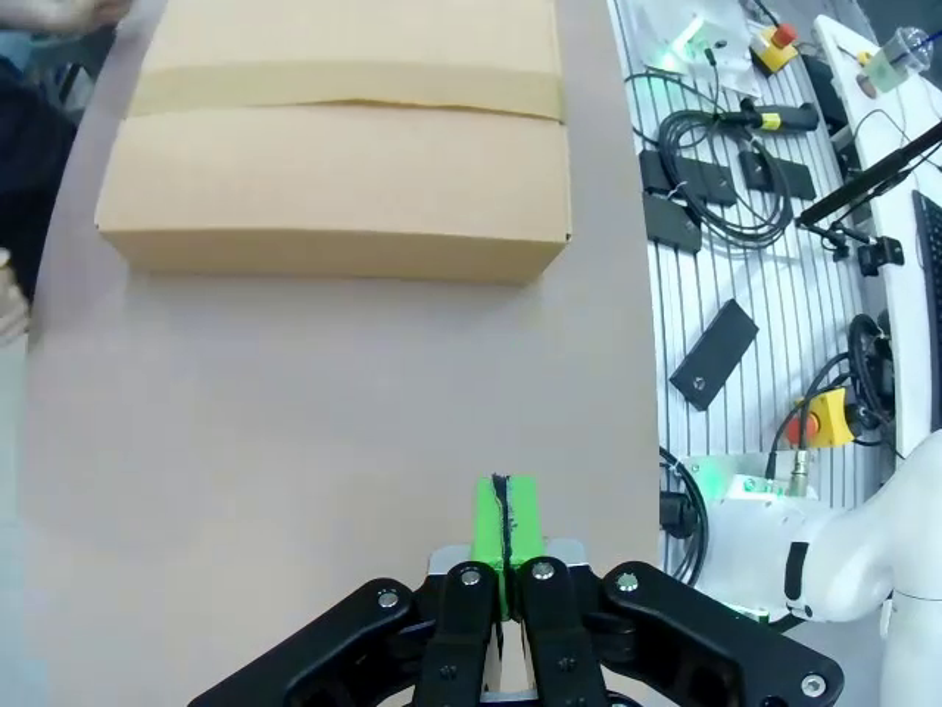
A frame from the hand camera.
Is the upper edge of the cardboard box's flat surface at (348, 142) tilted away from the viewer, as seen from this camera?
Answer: Yes
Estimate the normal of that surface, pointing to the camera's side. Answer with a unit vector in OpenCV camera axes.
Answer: x=0.15, y=-0.18, z=-0.97
